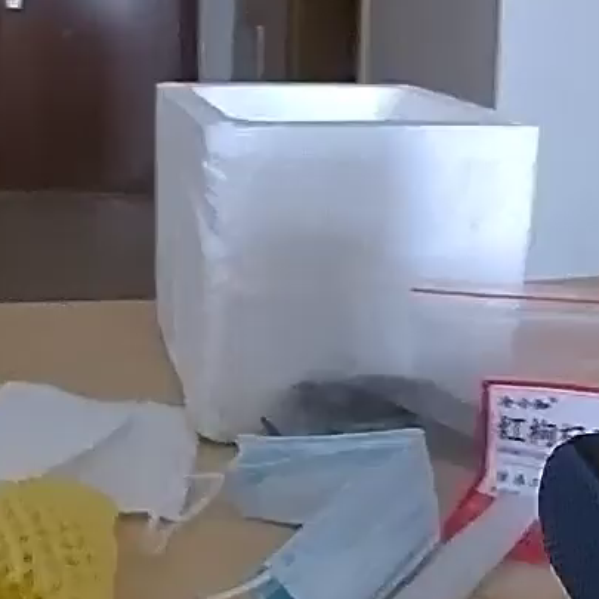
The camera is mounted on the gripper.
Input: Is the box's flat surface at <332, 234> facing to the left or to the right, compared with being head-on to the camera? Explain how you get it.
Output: Normal (right, down, forward): x=0.21, y=0.33, z=-0.92
Result: right
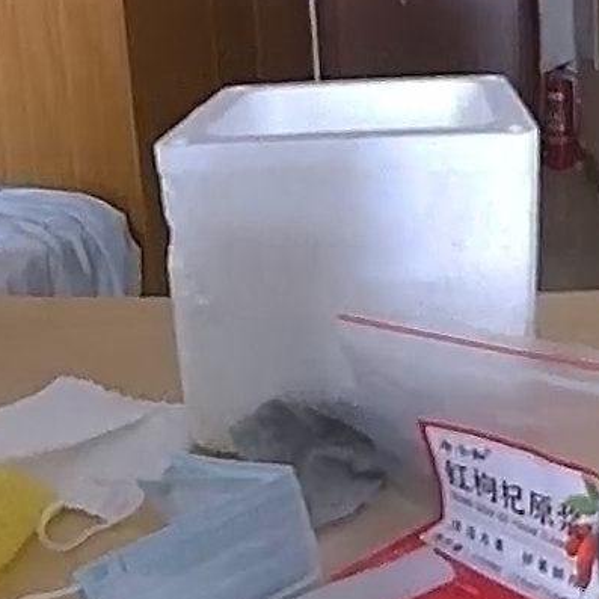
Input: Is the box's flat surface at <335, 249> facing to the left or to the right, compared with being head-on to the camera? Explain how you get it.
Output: Normal (right, down, forward): x=-0.18, y=0.36, z=-0.91
Result: left
